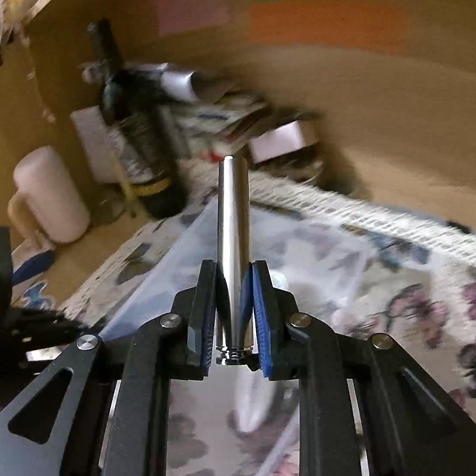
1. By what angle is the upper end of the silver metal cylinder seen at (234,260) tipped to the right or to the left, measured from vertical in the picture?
1 degree left.
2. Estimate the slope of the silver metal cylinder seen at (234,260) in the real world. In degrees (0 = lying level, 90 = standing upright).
13 degrees.
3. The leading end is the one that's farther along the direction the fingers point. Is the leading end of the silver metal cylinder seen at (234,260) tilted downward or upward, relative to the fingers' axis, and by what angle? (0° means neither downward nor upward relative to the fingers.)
40 degrees up.
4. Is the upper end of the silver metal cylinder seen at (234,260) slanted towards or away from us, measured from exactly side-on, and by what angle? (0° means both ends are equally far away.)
27 degrees away.
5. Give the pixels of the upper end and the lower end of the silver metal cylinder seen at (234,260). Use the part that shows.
(233,156) and (235,364)
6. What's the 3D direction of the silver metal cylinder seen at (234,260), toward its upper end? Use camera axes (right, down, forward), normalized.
(-0.02, -0.88, 0.47)
